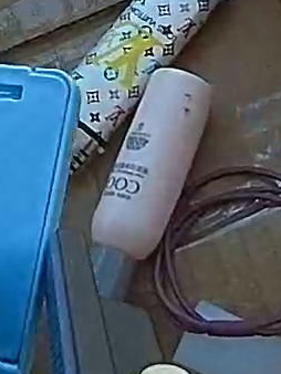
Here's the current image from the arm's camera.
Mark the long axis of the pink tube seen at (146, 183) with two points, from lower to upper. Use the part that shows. (102, 293) and (186, 71)
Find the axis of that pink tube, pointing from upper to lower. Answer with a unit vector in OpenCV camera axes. x=-0.35, y=0.92, z=-0.16
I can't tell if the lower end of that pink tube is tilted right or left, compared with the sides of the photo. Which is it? left
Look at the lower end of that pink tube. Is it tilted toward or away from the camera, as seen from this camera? toward the camera
